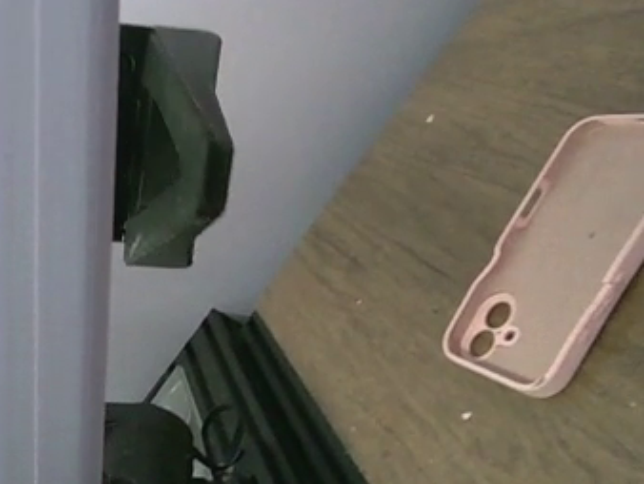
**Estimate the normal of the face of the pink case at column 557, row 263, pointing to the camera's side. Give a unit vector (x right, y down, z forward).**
[-0.74, -0.49, -0.45]

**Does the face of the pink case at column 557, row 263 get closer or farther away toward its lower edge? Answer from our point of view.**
closer

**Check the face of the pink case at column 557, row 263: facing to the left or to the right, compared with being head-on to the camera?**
left

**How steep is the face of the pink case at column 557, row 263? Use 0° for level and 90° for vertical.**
1 degree

